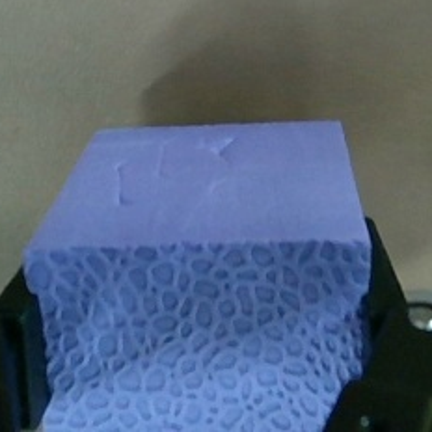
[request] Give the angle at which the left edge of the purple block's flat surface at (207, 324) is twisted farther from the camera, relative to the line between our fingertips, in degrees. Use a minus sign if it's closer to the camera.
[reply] 3
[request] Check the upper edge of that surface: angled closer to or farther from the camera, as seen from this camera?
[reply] closer
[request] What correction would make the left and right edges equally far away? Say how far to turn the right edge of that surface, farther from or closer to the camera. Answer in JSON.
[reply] {"turn": "farther", "degrees": 7}
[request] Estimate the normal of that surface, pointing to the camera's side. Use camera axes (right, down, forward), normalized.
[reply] x=-0.10, y=0.37, z=-0.92
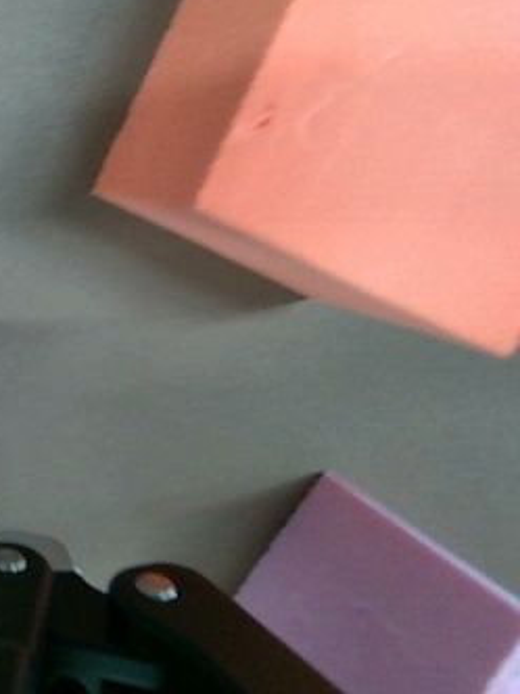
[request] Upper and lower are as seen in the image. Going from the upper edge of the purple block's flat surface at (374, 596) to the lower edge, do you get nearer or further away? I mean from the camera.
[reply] nearer
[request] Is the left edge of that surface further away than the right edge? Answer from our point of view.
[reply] yep
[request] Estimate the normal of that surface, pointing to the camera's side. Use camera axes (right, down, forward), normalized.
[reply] x=-0.70, y=-0.48, z=-0.53
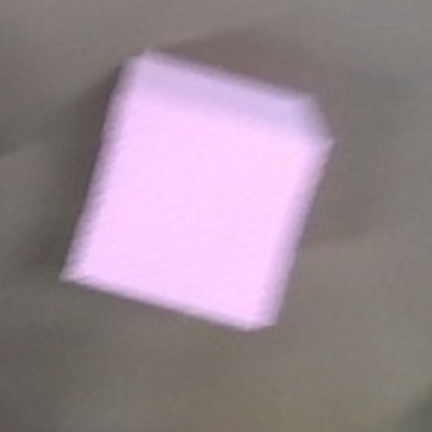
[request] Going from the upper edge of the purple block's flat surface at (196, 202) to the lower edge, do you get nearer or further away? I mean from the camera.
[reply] further away
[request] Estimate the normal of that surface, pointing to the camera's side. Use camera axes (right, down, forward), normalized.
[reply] x=-0.01, y=0.31, z=-0.95
